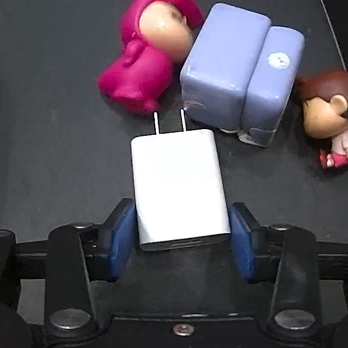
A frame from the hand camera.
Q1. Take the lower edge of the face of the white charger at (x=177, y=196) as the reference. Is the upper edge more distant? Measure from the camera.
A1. yes

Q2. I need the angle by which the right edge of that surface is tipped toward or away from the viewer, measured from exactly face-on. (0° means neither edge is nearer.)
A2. 2 deg toward the viewer

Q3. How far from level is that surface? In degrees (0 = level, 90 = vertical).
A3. 6 deg

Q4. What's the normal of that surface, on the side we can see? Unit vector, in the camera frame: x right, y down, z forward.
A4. (-0.04, -0.39, -0.92)

